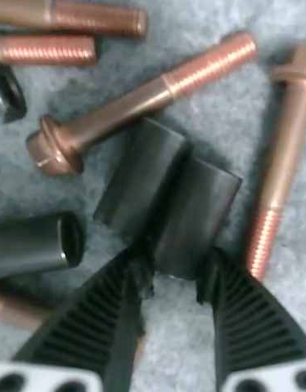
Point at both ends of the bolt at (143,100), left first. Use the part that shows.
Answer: (32,159) and (254,40)
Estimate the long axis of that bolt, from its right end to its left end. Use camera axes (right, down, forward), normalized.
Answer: x=-0.88, y=0.47, z=0.12
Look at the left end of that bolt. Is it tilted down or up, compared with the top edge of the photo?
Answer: Down.
